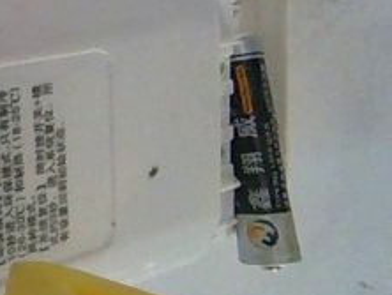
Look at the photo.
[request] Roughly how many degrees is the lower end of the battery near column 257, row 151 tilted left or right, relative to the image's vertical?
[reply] 6 deg right
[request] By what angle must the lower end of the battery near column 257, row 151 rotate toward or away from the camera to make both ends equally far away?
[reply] turn it 17 deg toward the camera
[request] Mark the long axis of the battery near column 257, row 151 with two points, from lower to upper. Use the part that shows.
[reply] column 270, row 269 and column 245, row 37
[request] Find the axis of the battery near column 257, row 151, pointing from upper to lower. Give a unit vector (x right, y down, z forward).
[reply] (0.08, 0.96, 0.27)
